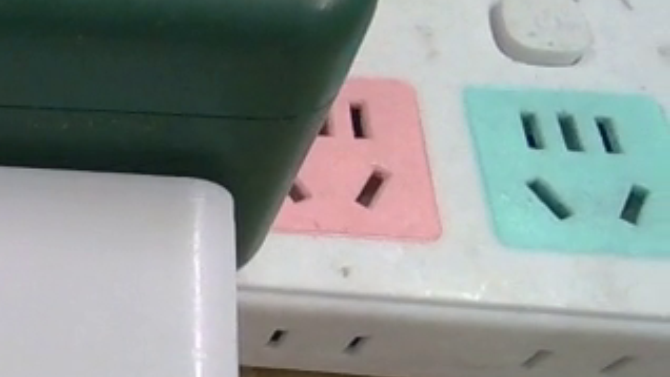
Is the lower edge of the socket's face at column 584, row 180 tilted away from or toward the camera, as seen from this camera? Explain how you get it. Normal (right, down, forward): [0.29, -0.50, -0.82]
Result: Toward
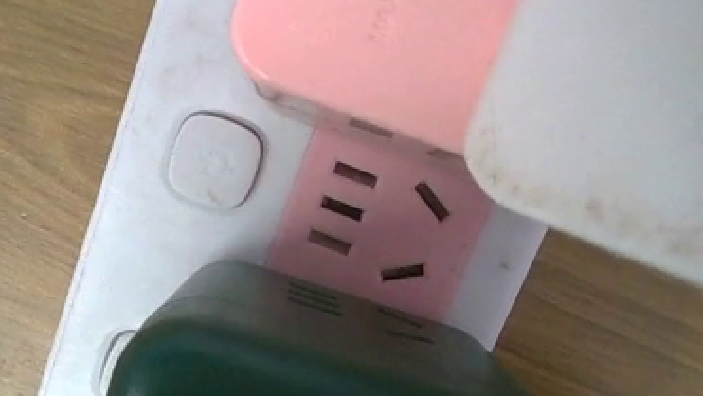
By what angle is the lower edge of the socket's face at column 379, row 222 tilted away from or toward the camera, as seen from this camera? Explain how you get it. Normal (right, down, forward): [0.06, 0.12, -0.99]
Result: Away by 9°
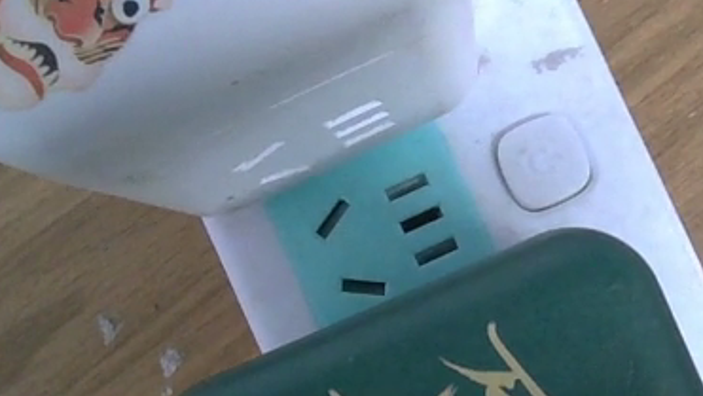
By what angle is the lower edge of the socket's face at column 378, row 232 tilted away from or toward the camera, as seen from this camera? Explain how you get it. Normal (right, down, forward): [-0.15, -0.08, -0.99]
Result: Toward by 2°
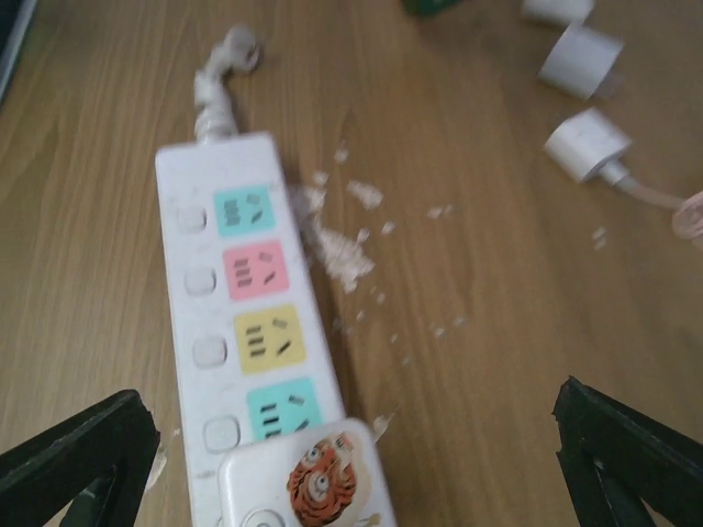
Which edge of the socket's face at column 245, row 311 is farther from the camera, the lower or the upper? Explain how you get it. Normal (right, down, forward): [0.08, -0.45, -0.89]
Result: Upper
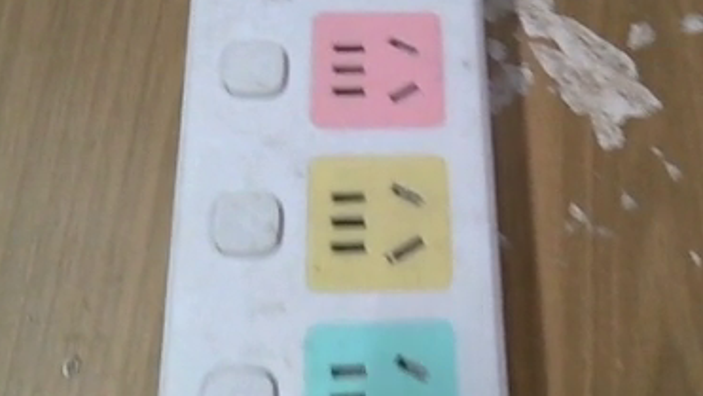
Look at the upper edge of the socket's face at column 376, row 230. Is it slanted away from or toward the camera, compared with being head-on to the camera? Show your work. Normal (right, down, forward): [-0.06, -0.35, -0.93]
Result: Away
